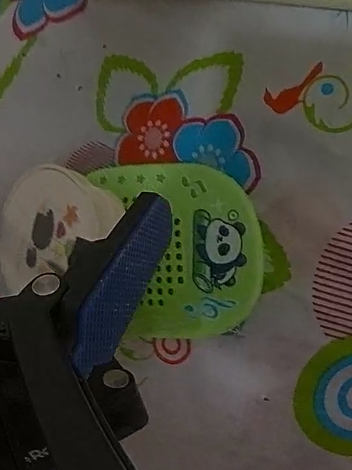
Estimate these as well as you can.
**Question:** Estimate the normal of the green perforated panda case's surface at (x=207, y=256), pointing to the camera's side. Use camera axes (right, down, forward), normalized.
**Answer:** x=-0.36, y=-0.05, z=-0.93

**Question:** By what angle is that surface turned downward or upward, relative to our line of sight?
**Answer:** 0 degrees

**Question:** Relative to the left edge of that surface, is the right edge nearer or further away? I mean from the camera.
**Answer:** nearer

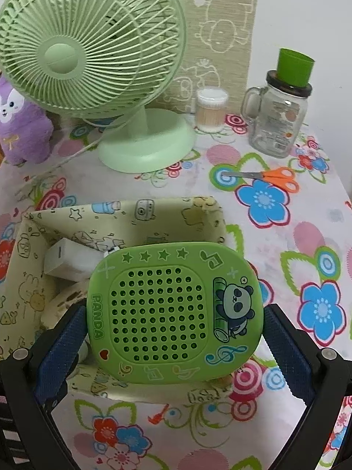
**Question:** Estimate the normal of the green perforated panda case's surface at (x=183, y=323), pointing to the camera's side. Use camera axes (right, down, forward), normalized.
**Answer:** x=-0.02, y=-0.32, z=-0.95

